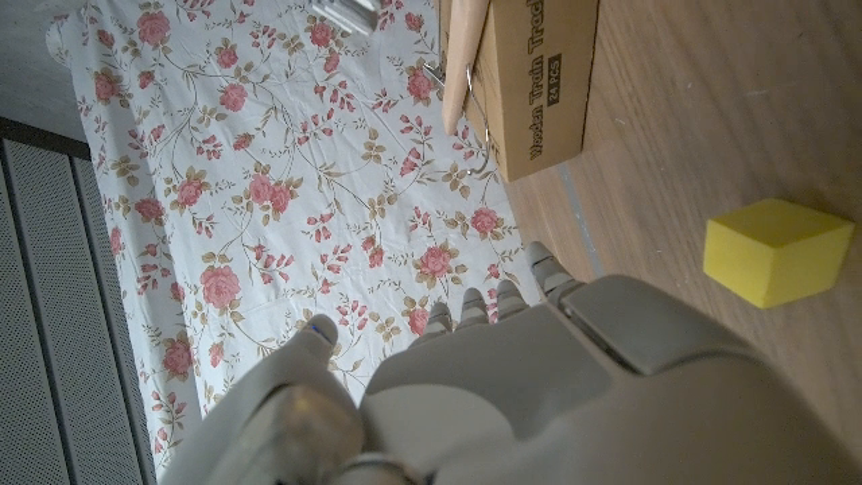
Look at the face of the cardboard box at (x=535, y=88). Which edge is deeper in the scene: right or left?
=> right
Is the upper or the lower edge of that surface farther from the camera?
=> lower
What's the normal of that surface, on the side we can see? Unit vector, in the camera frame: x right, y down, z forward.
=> x=0.20, y=0.69, z=-0.69
